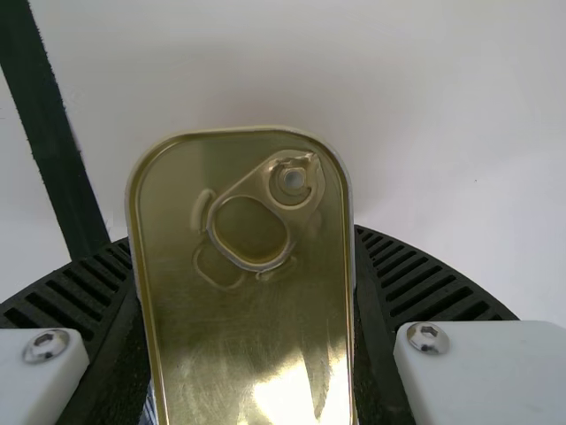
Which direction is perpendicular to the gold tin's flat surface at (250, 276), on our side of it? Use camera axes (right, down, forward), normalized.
x=0.07, y=0.09, z=-0.99
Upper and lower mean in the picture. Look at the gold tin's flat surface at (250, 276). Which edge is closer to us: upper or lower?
the upper edge
